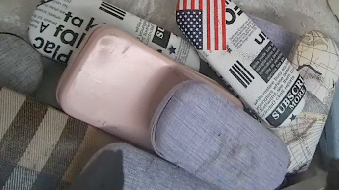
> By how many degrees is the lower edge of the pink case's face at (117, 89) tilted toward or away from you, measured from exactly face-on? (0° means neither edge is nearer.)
14° away.
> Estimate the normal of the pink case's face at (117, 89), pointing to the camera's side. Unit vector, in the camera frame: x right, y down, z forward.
x=0.27, y=0.25, z=-0.93
